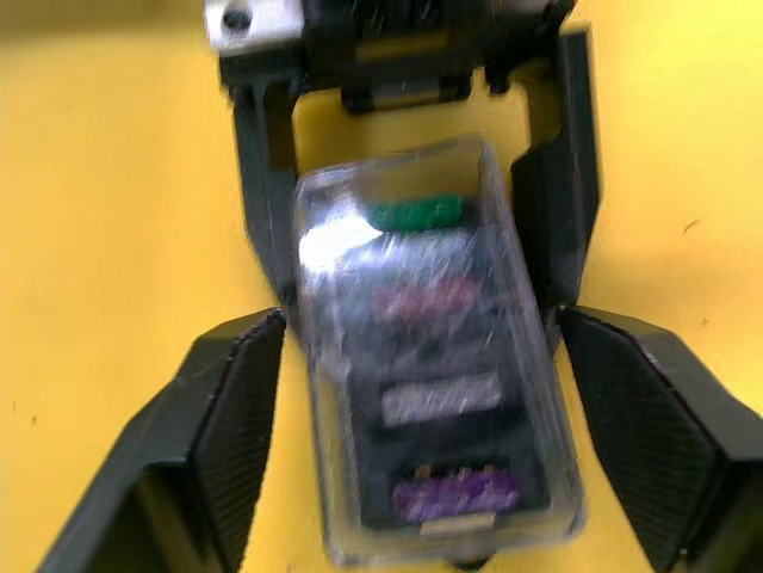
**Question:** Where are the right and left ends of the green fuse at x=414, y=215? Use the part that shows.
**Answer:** x=462, y=211 and x=367, y=220

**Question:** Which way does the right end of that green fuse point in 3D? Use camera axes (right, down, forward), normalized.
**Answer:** [0.99, -0.07, -0.15]

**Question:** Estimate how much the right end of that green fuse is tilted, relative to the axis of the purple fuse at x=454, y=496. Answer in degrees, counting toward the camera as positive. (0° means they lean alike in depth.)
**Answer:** 4

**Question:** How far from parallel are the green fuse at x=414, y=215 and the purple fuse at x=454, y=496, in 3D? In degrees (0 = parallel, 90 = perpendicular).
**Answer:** 7 deg

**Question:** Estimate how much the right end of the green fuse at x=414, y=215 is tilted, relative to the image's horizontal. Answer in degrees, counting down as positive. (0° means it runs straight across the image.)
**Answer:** -5

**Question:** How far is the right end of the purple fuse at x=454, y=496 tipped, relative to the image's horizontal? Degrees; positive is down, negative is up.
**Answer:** -8

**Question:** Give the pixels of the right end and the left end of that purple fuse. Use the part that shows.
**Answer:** x=516, y=487 and x=392, y=505

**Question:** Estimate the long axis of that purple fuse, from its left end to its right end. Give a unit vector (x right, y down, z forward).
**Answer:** [0.98, -0.18, -0.08]

